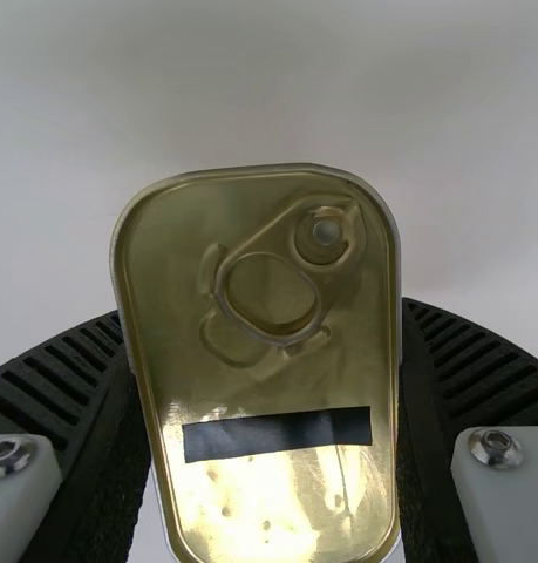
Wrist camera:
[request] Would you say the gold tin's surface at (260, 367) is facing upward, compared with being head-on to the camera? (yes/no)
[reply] no
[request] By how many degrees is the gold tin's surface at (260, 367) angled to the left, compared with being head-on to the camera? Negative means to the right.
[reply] 2
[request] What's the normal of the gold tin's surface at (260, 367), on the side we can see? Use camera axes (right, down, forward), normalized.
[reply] (-0.02, 0.16, -0.99)
